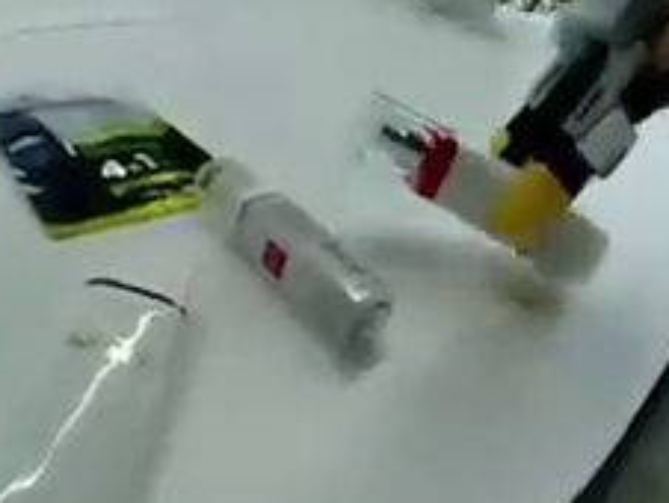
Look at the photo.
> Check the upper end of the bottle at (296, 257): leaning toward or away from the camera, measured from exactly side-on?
away
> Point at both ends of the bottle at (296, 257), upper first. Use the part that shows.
(204, 168) and (384, 350)
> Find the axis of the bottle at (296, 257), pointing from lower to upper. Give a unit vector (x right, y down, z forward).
x=-0.65, y=-0.60, z=0.47
